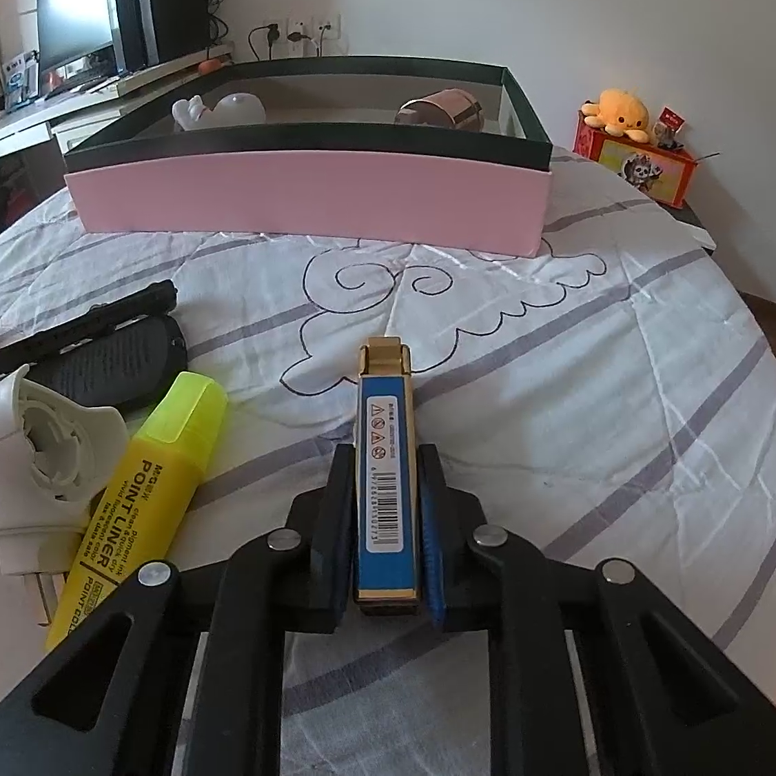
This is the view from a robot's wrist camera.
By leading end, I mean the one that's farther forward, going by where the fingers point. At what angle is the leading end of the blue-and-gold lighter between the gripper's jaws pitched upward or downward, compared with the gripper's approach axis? Up by 29 degrees.
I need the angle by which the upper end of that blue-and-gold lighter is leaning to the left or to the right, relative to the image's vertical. Left by 1 degree.
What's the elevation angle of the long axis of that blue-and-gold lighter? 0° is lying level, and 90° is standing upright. 3 degrees.
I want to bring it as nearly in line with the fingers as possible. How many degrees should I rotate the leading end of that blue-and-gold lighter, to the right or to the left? Turn it right by 1 degree.
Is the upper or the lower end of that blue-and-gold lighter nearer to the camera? Lower.
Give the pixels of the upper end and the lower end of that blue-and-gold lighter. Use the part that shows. (383, 337) and (388, 612)
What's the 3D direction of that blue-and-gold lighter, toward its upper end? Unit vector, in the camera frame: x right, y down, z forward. [-0.02, -0.75, 0.66]
